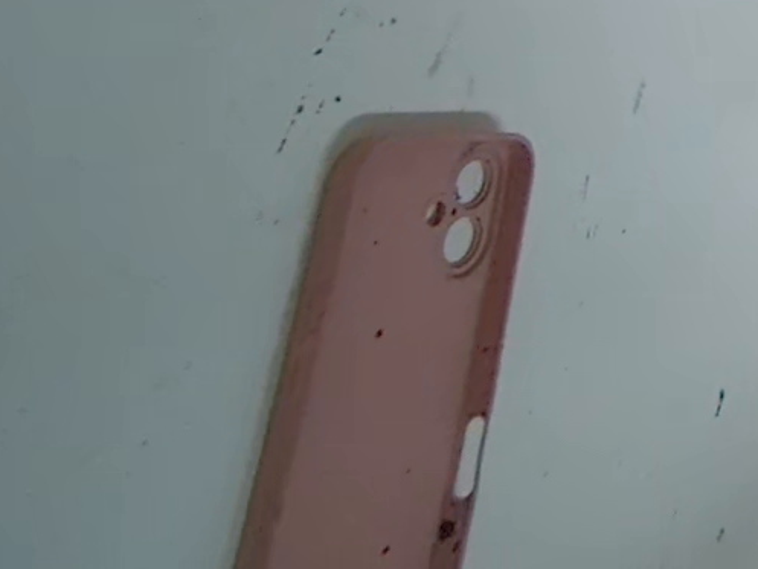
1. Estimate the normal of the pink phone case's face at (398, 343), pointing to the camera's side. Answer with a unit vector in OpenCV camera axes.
[0.77, 0.01, -0.64]
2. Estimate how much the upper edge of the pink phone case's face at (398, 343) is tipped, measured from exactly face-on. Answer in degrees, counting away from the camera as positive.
-2
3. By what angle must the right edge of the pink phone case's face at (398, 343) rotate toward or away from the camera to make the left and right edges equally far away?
turn it 51° toward the camera
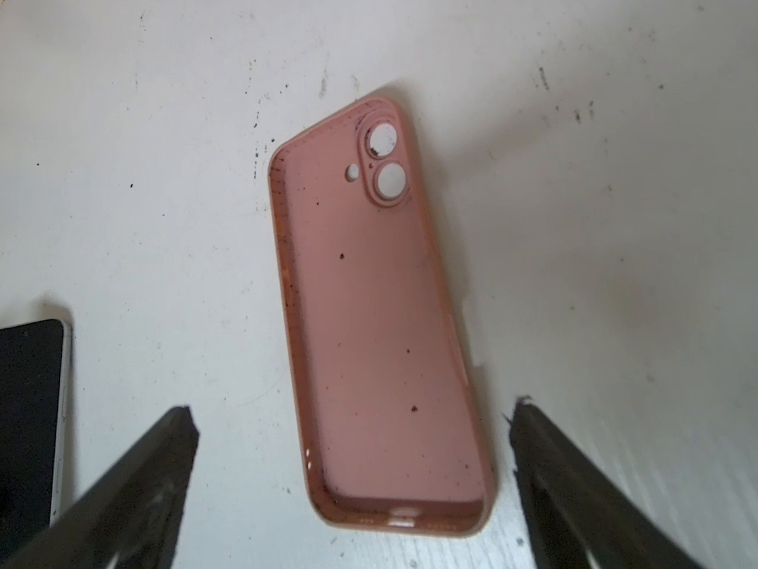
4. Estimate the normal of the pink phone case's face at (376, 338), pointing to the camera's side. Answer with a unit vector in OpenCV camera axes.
[-0.46, 0.01, -0.89]
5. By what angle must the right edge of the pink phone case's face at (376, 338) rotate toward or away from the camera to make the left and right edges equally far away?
turn it 28° away from the camera
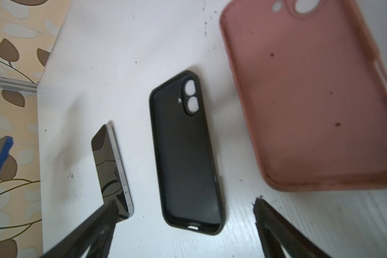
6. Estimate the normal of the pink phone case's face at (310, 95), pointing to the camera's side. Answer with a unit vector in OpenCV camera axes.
[-0.56, -0.02, -0.83]
